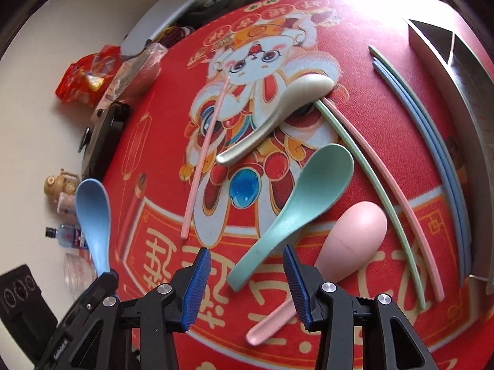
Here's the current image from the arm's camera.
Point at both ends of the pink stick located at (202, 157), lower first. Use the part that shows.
(183, 239) and (228, 77)

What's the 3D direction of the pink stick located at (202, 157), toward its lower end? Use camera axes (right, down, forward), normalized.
x=-0.19, y=0.95, z=-0.24

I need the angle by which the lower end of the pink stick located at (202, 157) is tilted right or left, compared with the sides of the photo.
Left by 15°

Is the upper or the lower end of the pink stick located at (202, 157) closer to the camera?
Lower

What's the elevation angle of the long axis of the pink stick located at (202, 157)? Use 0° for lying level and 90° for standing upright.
2°

